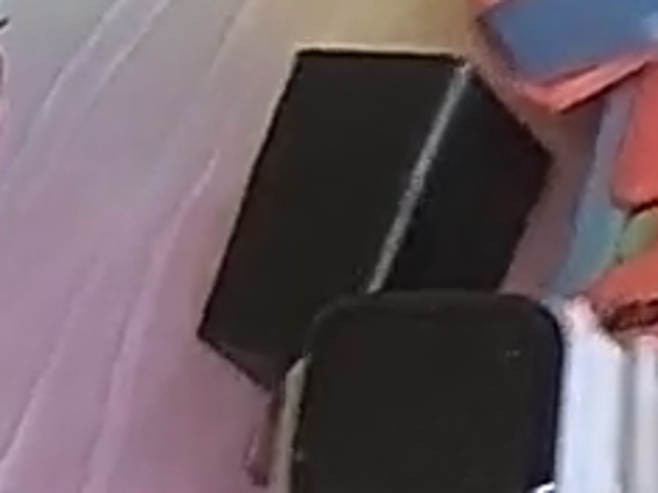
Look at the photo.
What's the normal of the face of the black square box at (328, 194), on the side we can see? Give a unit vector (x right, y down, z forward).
[-0.64, -0.45, -0.63]

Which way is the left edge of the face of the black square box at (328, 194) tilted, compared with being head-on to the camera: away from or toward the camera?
away

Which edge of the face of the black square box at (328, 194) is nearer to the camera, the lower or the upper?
lower

